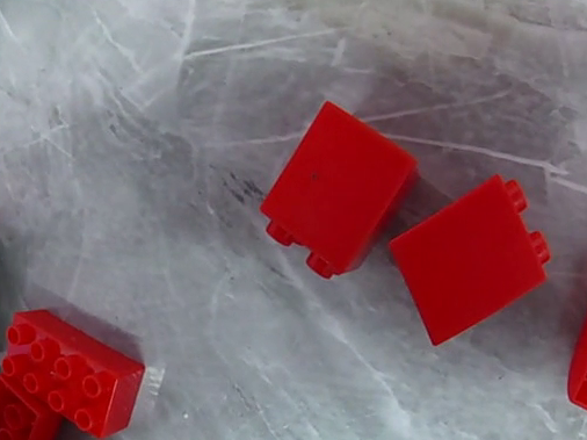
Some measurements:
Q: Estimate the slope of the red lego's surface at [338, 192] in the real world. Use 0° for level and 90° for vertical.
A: 0°
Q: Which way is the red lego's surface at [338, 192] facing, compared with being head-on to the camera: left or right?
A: Left
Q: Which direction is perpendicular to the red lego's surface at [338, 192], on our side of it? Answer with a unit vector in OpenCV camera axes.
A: [-0.30, -0.05, -0.95]
